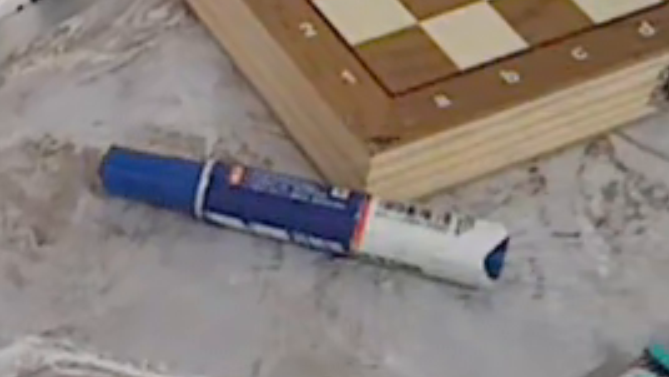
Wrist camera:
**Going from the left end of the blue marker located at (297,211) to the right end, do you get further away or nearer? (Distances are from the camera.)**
nearer

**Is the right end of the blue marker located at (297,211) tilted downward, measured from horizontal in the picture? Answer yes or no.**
yes

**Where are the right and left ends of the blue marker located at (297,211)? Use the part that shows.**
(506,263) and (100,162)

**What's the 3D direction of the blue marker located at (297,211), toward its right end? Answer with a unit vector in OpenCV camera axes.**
(0.96, 0.24, -0.12)

